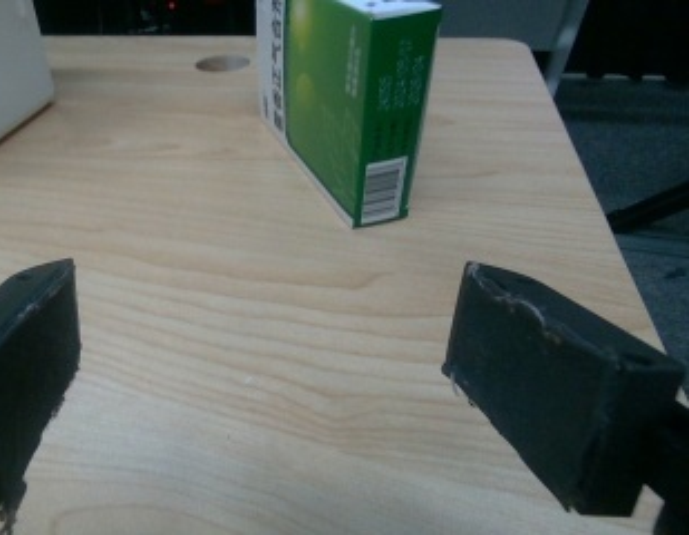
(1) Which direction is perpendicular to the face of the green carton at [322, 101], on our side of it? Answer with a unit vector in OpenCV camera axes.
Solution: [-0.89, 0.22, -0.39]
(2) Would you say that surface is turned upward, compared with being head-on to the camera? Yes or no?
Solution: no
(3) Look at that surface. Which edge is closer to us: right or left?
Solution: right
